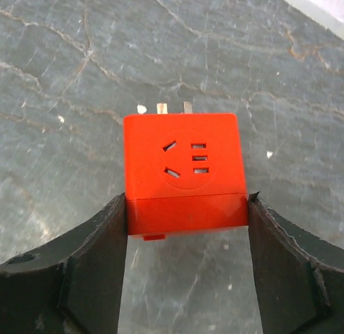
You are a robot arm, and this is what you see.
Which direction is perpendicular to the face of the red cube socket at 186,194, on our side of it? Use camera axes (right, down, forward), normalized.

[0.06, -0.26, -0.96]

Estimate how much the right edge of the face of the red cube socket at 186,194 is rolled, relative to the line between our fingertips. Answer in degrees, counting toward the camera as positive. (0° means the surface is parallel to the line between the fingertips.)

-7

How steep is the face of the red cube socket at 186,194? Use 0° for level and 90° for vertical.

3°.

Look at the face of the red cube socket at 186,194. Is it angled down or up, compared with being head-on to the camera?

Up.

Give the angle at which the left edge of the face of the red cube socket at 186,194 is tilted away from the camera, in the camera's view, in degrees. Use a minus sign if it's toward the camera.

-6

